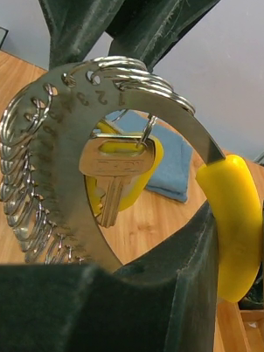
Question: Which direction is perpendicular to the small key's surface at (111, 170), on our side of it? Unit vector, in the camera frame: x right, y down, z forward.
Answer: [0.11, 0.59, -0.80]

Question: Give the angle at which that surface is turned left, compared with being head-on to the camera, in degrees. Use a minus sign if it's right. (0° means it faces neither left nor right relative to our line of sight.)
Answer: -5

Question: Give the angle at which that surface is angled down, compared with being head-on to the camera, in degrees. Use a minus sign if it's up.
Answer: 35

